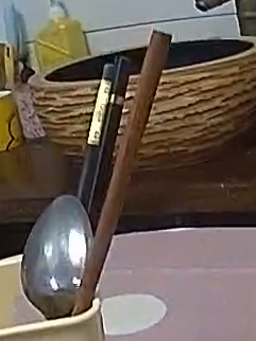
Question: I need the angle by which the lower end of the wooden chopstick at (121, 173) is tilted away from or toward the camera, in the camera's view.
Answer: 14 deg away

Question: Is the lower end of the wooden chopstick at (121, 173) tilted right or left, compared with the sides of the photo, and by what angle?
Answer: 16 deg left

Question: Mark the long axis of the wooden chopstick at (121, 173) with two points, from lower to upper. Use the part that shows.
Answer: (80, 315) and (161, 31)

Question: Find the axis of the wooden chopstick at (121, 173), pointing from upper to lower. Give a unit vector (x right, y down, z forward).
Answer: x=-0.27, y=0.94, z=0.21

